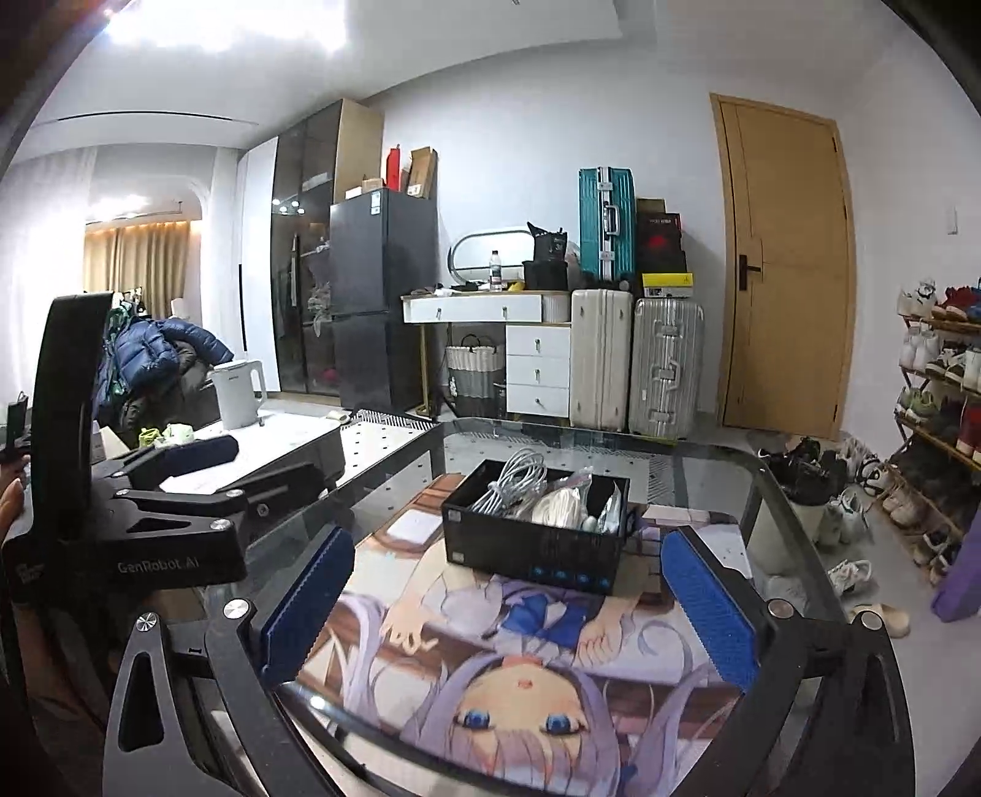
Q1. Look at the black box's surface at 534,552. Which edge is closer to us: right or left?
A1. The right edge.

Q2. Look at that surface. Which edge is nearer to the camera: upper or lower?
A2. The upper edge.

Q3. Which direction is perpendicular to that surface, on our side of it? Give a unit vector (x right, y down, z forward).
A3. x=-0.38, y=0.22, z=-0.90

